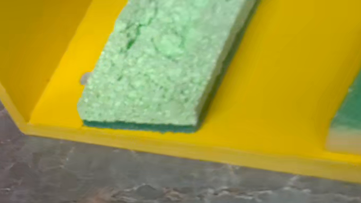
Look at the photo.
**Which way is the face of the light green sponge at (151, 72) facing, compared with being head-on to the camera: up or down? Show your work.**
Normal (right, down, forward): (-0.22, -0.65, -0.73)
Result: Up.

